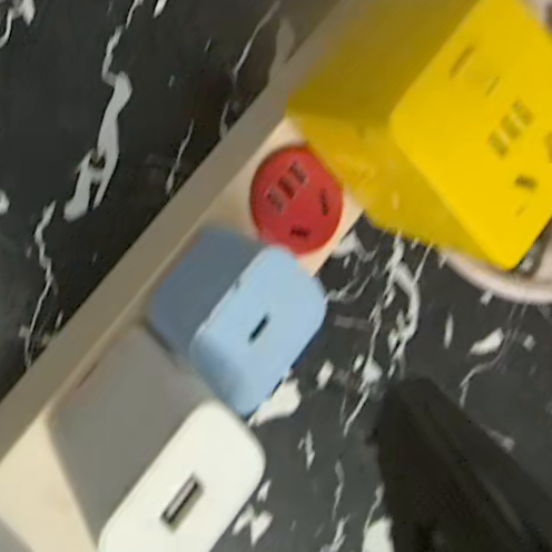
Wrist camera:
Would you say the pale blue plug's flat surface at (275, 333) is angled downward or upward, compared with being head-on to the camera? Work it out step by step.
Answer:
Normal (right, down, forward): (0.45, 0.19, -0.87)
Result: down
